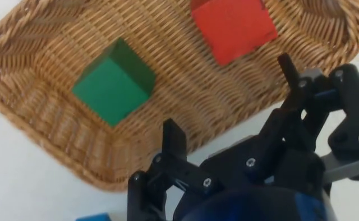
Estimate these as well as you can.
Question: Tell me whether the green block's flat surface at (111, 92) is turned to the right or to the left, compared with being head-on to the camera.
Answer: left

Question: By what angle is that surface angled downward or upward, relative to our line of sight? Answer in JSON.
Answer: {"direction": "down", "degrees": 27}

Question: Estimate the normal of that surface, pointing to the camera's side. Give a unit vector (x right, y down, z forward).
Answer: (-0.07, 0.48, -0.87)

